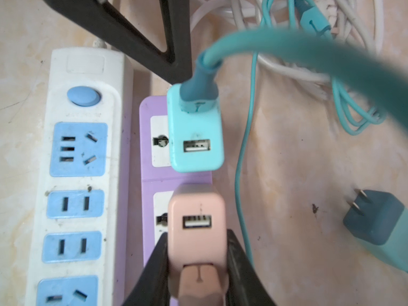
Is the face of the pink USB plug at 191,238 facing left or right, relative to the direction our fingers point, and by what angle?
right by 3°
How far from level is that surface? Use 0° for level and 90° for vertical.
5°
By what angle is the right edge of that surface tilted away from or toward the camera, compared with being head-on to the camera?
away from the camera by 1°
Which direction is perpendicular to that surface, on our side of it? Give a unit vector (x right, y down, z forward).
(0.09, -0.10, -0.99)
